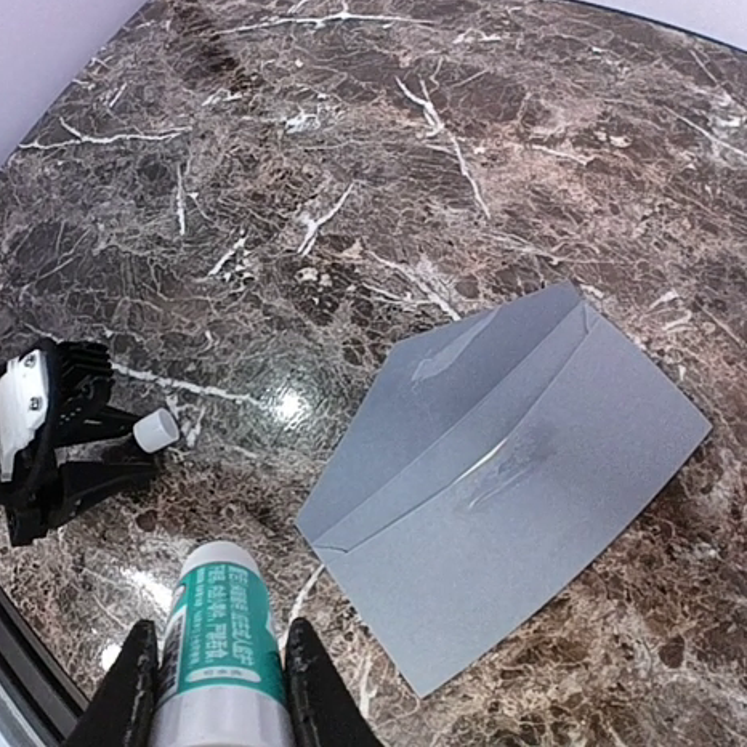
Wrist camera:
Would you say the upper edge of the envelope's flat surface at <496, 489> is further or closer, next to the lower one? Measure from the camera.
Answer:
further
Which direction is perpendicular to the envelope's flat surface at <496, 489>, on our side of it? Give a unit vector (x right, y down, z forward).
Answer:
[-0.20, -0.36, -0.91]
